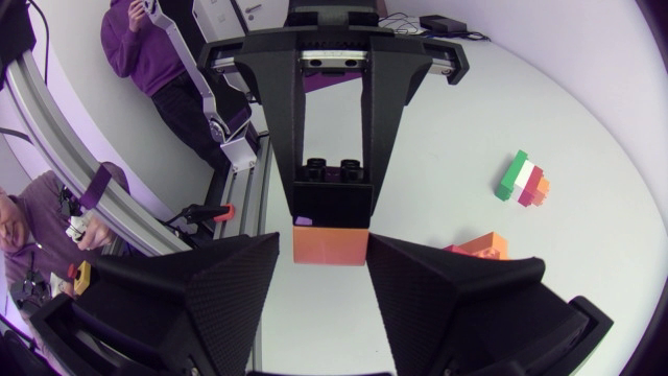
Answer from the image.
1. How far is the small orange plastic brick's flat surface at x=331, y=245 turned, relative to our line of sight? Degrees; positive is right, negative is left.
-1
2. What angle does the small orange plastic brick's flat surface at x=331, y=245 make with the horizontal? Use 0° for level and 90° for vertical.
56 degrees.
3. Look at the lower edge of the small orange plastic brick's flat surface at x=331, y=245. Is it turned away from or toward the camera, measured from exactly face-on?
Away from the camera.
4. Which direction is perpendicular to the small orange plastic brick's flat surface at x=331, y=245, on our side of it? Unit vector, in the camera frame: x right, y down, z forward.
(0.00, 0.24, -0.97)
